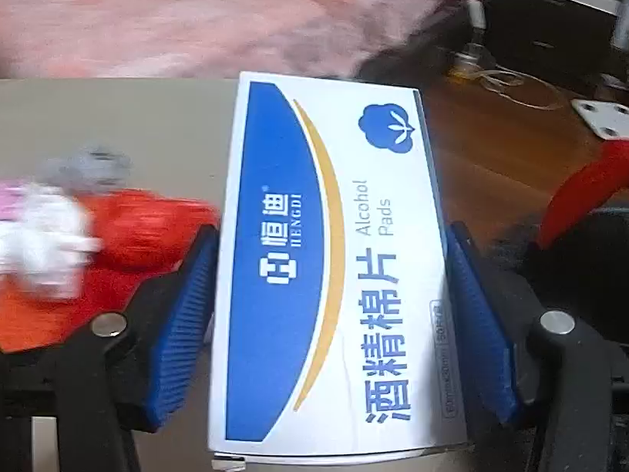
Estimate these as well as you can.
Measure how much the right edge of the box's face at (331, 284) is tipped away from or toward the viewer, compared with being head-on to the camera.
11° away
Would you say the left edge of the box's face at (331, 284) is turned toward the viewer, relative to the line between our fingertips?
yes
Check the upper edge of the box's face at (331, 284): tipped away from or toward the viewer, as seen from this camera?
away
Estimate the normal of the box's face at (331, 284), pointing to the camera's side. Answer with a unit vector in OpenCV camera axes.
x=0.14, y=-0.40, z=-0.90
